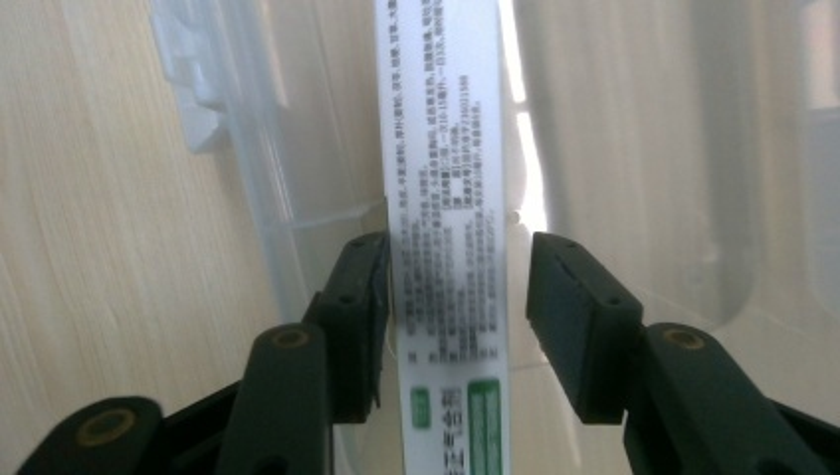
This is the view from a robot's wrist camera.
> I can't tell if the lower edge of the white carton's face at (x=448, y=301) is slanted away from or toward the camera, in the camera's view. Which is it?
away from the camera
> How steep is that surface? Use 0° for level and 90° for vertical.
5 deg
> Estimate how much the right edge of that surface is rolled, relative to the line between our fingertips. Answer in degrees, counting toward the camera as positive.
2
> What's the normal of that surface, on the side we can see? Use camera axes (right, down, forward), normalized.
[-0.03, 0.10, -0.99]
